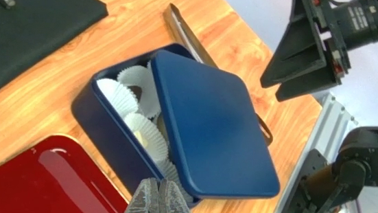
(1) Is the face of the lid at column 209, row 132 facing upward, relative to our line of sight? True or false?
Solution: true
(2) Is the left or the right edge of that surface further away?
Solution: right
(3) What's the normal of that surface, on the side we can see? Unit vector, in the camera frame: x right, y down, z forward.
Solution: [0.69, -0.43, -0.58]
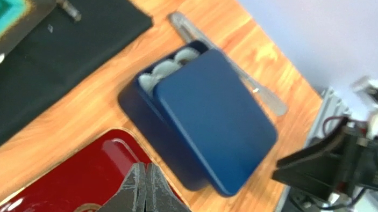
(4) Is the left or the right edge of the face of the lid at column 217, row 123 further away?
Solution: right
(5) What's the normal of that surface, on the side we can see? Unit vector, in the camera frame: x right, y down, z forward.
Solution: [0.64, -0.42, -0.65]
